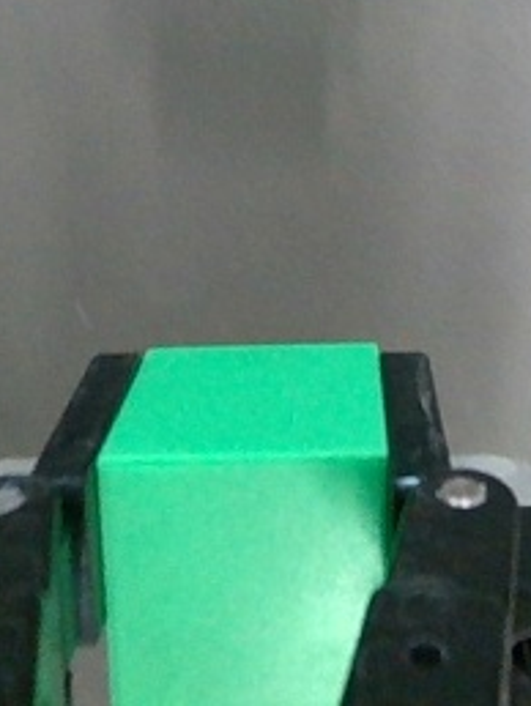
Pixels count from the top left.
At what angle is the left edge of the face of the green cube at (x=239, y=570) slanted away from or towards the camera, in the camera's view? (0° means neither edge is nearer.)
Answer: 1° away
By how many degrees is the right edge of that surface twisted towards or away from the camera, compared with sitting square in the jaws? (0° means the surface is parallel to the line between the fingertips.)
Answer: 4° away
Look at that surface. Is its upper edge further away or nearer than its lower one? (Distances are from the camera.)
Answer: Nearer
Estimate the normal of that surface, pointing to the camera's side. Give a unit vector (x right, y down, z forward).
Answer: [0.00, 0.33, -0.95]
